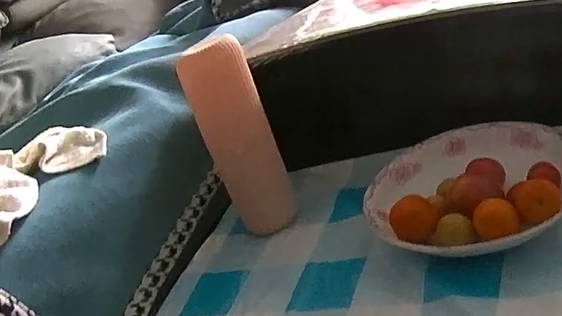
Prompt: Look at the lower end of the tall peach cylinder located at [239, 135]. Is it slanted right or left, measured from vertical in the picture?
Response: right

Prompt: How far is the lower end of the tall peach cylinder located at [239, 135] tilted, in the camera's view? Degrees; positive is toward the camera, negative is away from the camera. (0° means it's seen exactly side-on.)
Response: -18

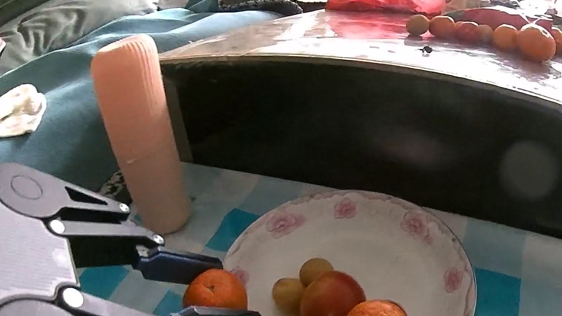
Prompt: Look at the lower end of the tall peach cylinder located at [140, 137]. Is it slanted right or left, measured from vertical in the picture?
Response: right

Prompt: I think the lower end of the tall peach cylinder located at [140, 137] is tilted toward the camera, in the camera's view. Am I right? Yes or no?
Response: no

